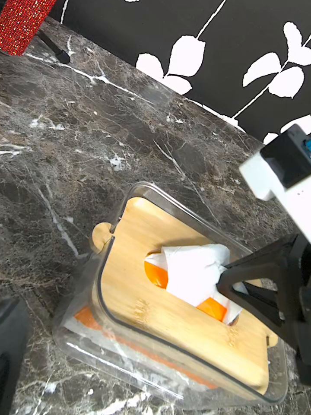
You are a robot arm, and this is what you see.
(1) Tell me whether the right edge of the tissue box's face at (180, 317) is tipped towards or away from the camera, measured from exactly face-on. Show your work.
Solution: Normal (right, down, forward): (0.52, -0.45, -0.73)
Result: away from the camera
